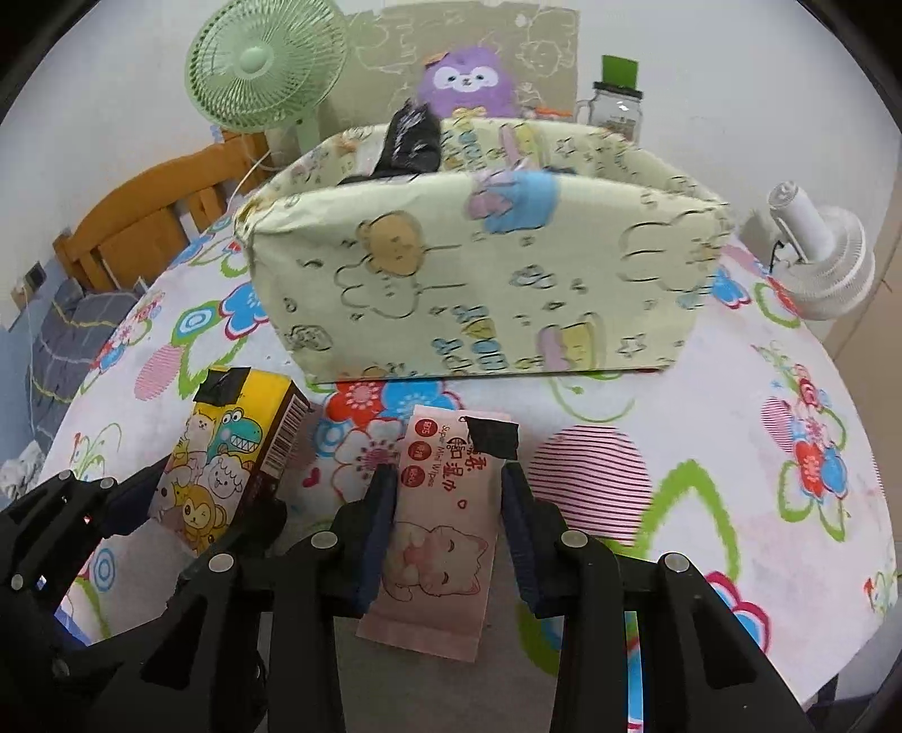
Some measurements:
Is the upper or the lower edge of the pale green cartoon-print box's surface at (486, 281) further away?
Lower.
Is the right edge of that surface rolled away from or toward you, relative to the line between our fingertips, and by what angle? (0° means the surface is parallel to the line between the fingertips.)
2 deg toward.
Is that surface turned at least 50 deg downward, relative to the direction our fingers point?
No.
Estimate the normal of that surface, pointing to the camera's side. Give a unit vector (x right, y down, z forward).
(-0.03, 0.75, -0.66)
